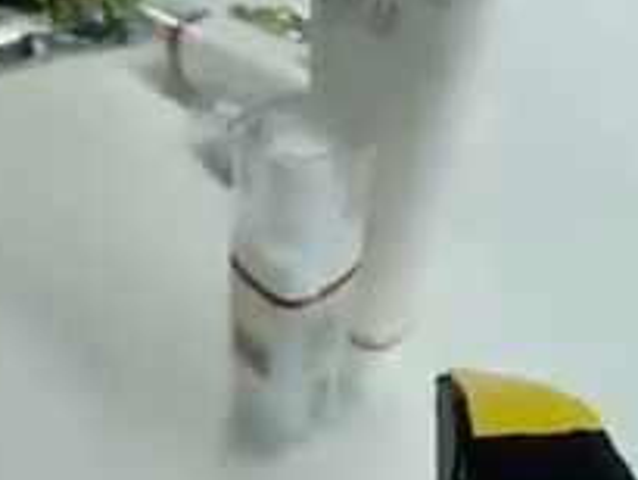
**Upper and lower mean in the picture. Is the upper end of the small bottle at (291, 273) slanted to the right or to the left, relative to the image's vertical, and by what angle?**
right by 4 deg

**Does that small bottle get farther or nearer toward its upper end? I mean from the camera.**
nearer

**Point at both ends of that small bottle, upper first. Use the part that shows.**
(300, 101) and (278, 445)

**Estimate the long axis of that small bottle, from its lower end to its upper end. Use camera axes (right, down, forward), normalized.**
(0.06, -0.81, -0.59)

